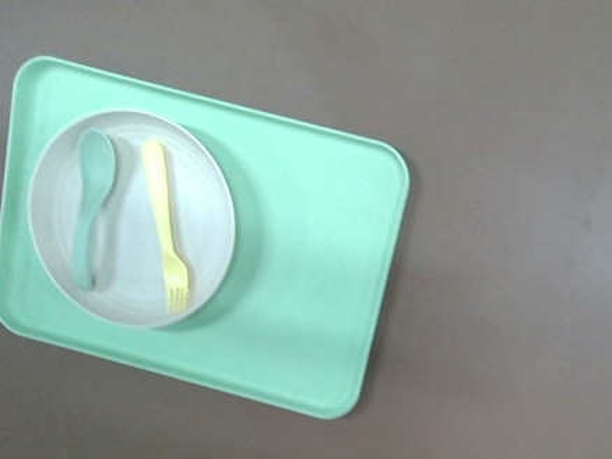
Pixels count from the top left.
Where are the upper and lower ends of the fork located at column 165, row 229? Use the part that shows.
column 148, row 140 and column 181, row 312

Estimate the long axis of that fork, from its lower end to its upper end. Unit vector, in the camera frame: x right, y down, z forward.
(-0.14, -0.98, 0.11)

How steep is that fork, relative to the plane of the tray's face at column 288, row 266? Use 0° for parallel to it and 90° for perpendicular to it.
1°

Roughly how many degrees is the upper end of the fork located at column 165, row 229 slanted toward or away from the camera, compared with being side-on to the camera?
8° away

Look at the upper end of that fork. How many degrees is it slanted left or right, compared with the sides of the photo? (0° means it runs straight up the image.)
11° left

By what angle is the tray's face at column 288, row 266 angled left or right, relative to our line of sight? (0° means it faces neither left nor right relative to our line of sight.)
20° left

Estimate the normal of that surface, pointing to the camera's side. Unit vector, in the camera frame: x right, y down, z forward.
(-0.32, -0.04, -0.95)

